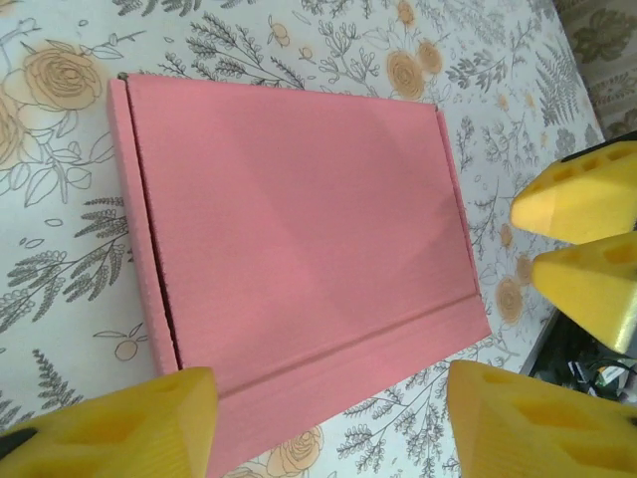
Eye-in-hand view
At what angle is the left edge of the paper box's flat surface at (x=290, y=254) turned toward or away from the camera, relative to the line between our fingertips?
35° toward
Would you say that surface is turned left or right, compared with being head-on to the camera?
right
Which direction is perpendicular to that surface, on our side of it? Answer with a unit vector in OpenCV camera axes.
[0.56, -0.17, -0.81]
